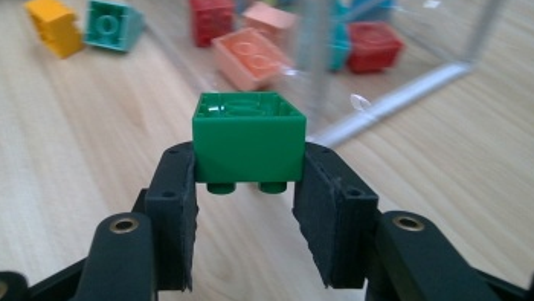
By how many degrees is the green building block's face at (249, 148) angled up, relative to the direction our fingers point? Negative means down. 3
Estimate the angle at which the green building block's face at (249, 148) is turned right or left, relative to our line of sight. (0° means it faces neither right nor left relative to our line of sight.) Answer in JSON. {"direction": "right", "degrees": 5}
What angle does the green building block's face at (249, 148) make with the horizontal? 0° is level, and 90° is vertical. 52 degrees
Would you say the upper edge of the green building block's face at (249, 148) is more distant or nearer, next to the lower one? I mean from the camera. nearer
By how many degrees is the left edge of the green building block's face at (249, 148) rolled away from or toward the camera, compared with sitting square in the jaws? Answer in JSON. {"direction": "none", "degrees": 0}
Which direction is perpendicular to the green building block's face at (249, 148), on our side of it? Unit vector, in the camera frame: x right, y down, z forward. x=0.13, y=0.28, z=-0.95
